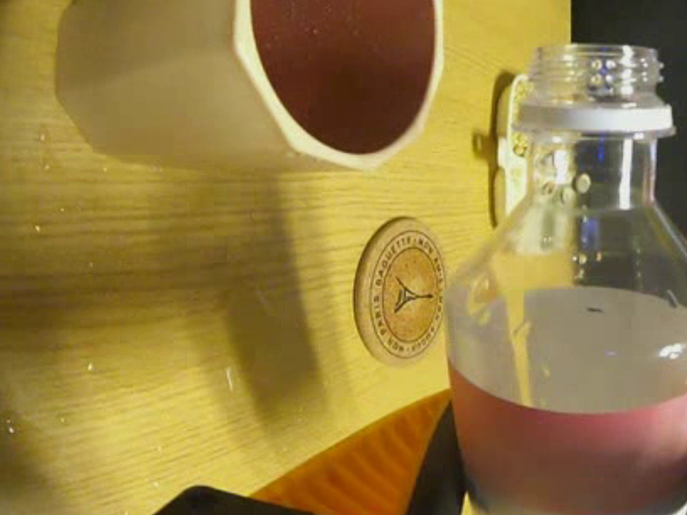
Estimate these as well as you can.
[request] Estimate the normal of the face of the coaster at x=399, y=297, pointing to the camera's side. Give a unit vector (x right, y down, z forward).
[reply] [0.71, 0.03, -0.70]
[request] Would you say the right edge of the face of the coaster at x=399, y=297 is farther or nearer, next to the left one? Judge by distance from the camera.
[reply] Farther.
